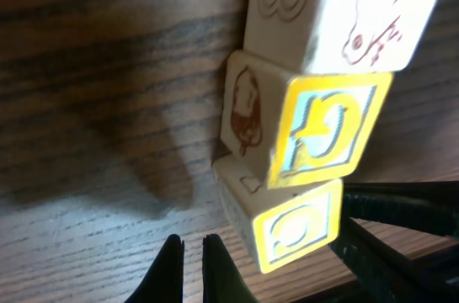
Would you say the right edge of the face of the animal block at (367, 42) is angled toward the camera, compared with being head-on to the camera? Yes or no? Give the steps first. Normal (right, down, forward): x=0.39, y=0.49, z=-0.78
Result: No.
